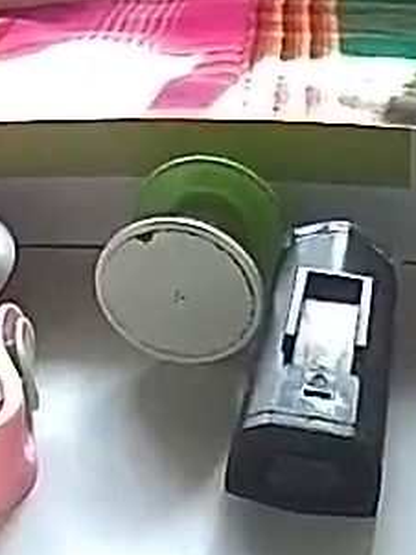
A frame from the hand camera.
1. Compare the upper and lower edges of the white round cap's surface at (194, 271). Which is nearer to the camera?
upper
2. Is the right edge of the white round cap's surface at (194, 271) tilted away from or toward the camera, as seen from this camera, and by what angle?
toward by 15 degrees
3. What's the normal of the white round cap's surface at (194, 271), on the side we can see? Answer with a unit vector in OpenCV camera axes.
[-0.22, 0.52, -0.83]
